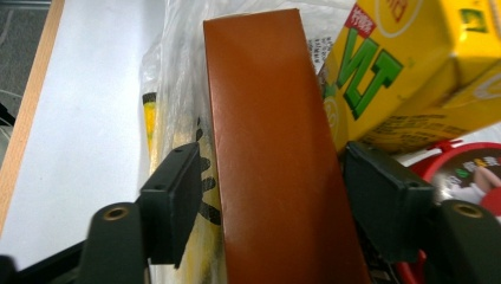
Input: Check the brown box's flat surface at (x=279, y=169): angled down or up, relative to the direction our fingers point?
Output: up
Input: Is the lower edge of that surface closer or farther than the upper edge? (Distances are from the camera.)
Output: closer
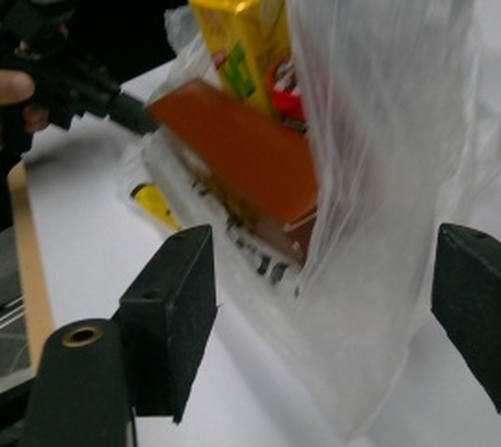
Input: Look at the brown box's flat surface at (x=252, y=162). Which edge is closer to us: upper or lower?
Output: the lower edge
